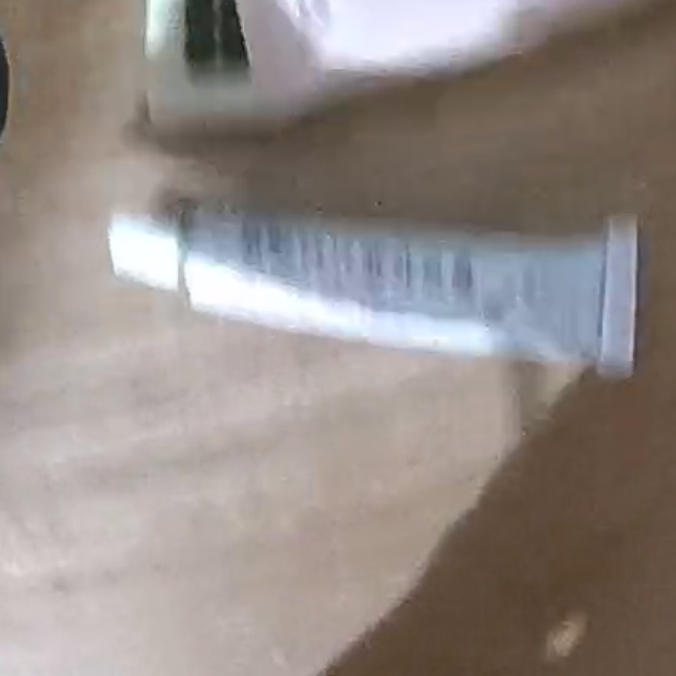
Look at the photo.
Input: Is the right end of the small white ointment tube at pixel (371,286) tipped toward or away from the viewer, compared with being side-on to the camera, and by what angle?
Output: 1 degree away from the viewer
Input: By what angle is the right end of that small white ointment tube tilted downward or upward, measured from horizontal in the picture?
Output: 8 degrees downward
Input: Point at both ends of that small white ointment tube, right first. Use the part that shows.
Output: (637,307) and (108,237)
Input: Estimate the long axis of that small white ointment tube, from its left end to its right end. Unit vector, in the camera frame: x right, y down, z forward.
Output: x=0.99, y=0.15, z=0.00
